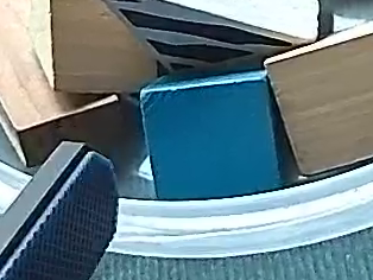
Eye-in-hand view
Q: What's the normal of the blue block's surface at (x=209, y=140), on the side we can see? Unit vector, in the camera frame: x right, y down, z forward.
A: x=-0.18, y=0.20, z=-0.96
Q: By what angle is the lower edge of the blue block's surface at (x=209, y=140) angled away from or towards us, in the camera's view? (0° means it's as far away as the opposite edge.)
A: 12° away from us.
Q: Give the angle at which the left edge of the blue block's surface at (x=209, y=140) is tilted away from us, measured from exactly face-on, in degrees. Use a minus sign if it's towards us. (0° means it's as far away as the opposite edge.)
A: 9
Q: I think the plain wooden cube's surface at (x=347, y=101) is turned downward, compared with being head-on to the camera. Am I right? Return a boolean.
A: True
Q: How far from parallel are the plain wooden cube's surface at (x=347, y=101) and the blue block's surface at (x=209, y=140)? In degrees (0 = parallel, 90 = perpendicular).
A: 3°.
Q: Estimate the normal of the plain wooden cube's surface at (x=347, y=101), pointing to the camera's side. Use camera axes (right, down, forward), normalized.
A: x=-0.16, y=0.26, z=-0.95
